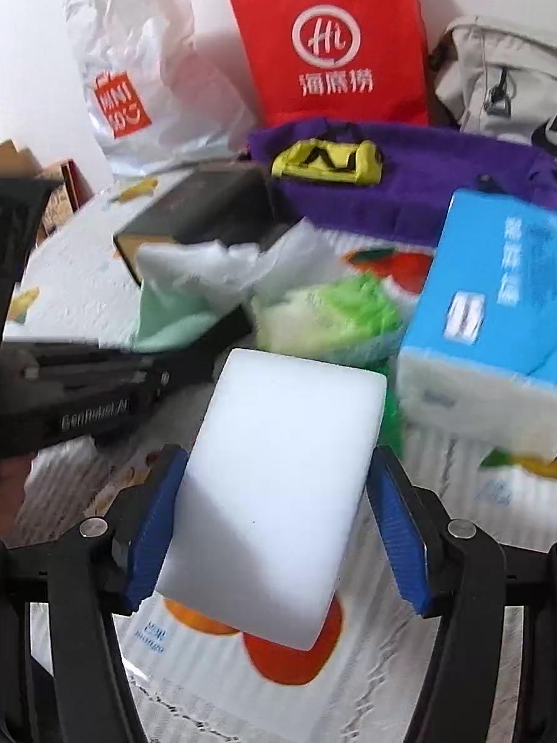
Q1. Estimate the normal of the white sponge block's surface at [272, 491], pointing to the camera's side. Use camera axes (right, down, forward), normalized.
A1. [-0.13, -0.41, -0.90]

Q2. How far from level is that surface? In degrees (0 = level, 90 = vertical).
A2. 14 degrees

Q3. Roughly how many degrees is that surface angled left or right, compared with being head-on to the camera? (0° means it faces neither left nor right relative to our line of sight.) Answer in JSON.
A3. {"direction": "left", "degrees": 8}

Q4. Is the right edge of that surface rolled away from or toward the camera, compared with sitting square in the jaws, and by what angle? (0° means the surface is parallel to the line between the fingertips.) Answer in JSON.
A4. {"direction": "toward", "degrees": 8}

